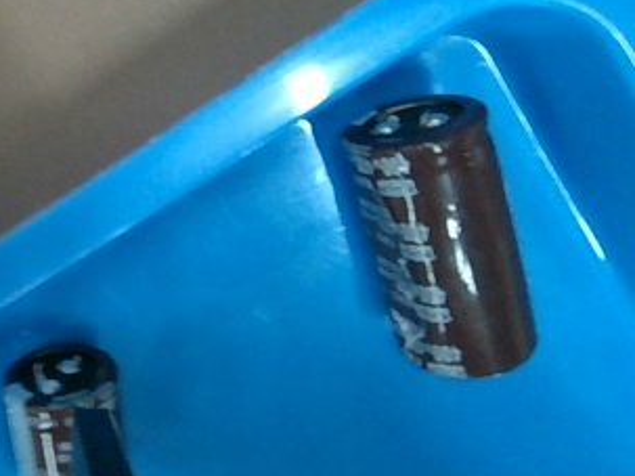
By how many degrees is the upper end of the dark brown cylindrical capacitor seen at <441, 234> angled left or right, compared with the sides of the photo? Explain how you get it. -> Ends: upper <405, 101>; lower <480, 376>
Result: Left by 15°.
